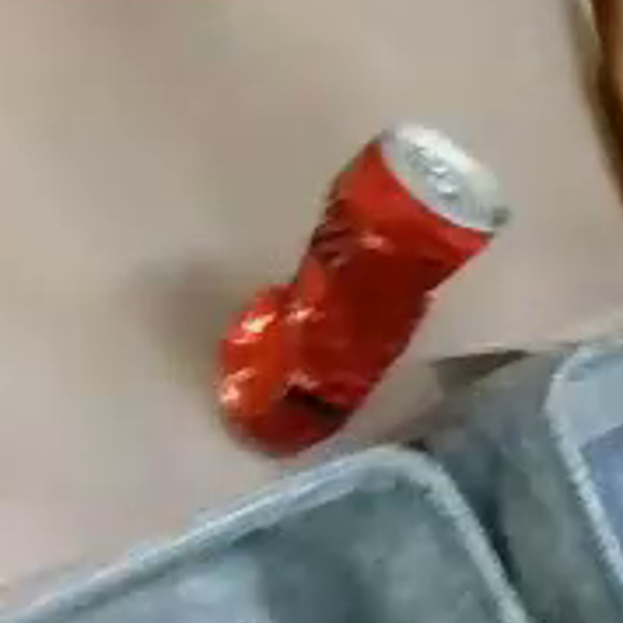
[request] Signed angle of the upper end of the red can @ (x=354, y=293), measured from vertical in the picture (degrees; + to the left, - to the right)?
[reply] -34
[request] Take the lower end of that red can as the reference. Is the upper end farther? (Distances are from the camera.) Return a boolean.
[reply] false
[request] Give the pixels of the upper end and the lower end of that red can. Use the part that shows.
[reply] (x=456, y=145) and (x=255, y=442)
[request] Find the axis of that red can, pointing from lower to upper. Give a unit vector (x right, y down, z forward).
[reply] [0.43, -0.67, -0.61]
